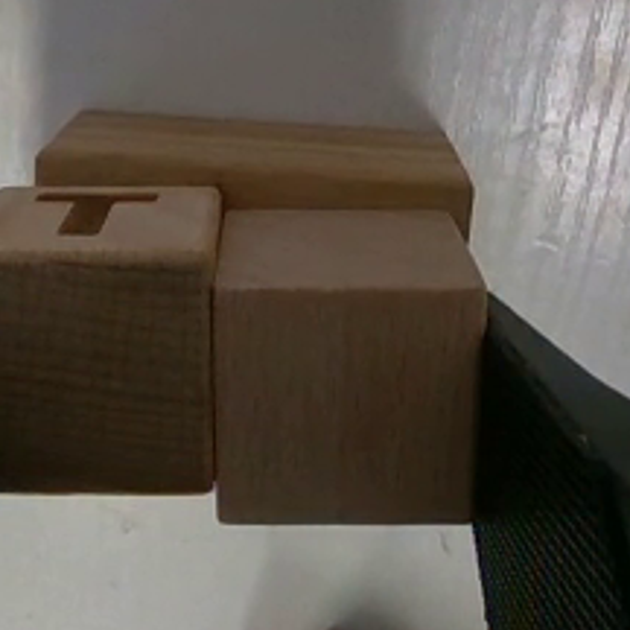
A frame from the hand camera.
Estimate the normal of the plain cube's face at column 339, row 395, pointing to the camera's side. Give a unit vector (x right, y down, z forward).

x=0.03, y=0.35, z=-0.93

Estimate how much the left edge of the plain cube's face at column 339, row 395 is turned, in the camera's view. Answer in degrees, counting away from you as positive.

-3

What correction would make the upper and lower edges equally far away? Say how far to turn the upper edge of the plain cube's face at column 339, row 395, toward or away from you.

Turn it 25° away from me

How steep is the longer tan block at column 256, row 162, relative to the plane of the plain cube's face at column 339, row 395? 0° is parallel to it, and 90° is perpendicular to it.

6°

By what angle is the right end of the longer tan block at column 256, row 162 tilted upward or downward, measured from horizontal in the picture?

6° down

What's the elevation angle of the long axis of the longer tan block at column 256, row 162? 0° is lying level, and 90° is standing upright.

5°

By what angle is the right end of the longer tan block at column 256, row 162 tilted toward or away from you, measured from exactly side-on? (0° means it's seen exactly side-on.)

6° toward

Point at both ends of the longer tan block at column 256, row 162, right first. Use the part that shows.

column 473, row 184 and column 38, row 139

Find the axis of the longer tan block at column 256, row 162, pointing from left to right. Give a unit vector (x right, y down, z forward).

x=0.99, y=0.11, z=-0.04

